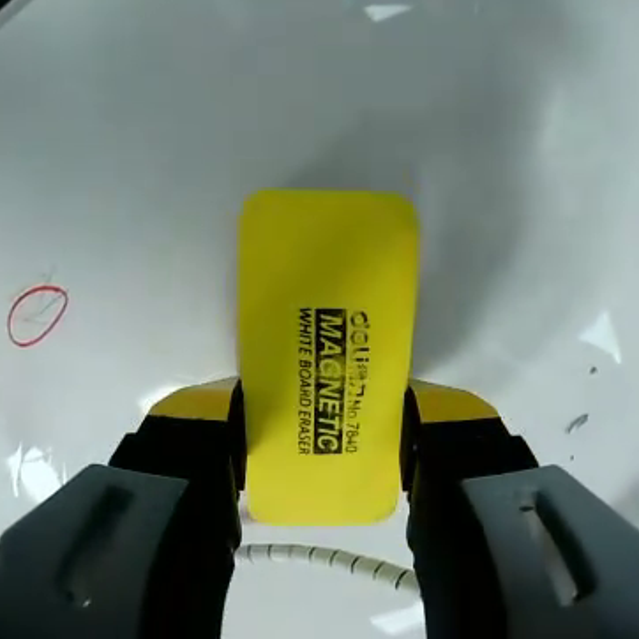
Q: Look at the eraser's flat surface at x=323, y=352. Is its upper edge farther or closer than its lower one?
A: closer
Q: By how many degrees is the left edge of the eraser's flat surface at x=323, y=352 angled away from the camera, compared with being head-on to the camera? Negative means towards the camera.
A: -2
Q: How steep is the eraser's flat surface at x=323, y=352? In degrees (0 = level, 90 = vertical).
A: 1°
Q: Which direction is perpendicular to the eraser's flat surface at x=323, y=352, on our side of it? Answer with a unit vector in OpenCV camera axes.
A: x=0.02, y=0.23, z=-0.97
